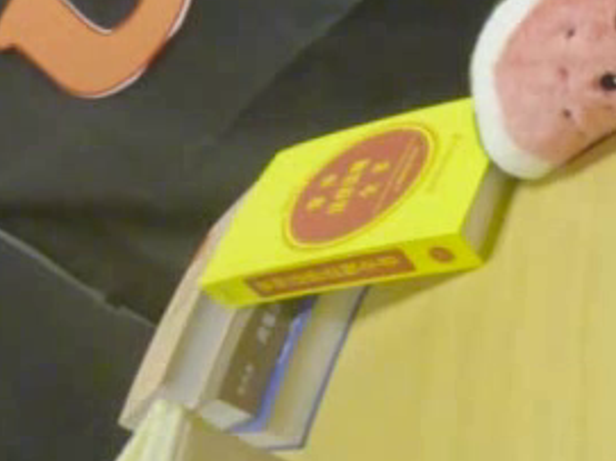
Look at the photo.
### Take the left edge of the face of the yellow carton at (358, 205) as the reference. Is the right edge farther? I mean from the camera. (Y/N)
N

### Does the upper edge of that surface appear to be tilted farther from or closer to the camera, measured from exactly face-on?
farther

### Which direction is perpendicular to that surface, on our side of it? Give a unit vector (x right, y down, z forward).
[-0.59, -0.60, -0.54]

